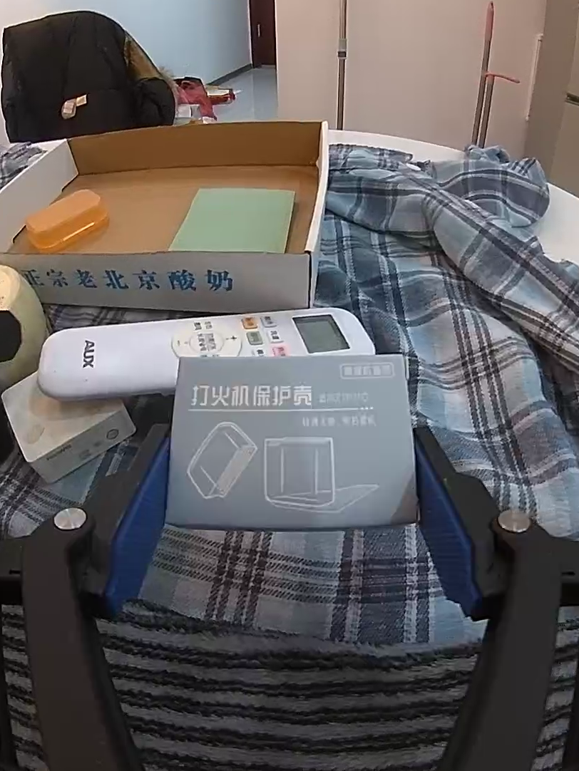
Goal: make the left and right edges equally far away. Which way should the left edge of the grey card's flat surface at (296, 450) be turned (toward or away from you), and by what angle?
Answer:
0 degrees
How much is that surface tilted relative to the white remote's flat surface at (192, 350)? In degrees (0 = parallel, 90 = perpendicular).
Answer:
21 degrees
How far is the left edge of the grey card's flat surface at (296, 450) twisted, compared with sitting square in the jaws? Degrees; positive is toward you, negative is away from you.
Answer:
-1
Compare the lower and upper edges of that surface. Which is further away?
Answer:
the upper edge
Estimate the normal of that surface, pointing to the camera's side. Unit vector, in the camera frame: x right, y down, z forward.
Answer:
[-0.01, -0.40, -0.92]
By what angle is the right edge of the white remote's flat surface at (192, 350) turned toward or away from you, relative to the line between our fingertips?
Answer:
7 degrees away from me
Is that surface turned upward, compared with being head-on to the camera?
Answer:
yes
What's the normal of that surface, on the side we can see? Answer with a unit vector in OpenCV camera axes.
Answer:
[0.13, -0.68, -0.72]
